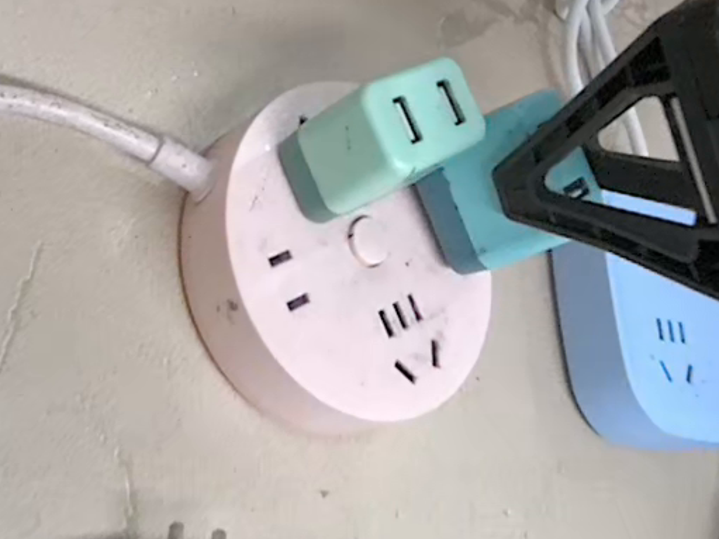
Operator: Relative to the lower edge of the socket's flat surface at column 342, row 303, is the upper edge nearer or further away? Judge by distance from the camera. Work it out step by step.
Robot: Normal (right, down, forward): (0.58, -0.24, -0.77)
Result: Further away.
